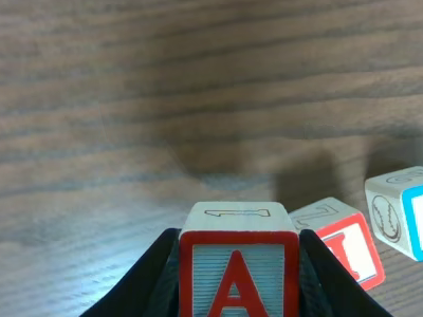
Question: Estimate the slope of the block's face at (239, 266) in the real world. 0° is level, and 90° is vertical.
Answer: 6 degrees

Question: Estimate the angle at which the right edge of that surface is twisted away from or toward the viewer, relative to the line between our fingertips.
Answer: 1 degree away from the viewer

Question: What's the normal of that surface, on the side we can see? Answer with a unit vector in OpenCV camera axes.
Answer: (-0.05, 0.03, -1.00)

